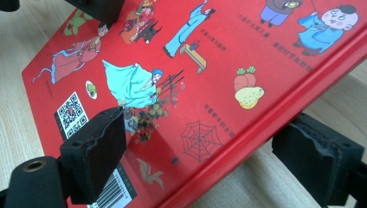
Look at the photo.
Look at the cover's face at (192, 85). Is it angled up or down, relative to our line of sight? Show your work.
Normal (right, down, forward): (-0.40, -0.24, -0.88)
Result: Up
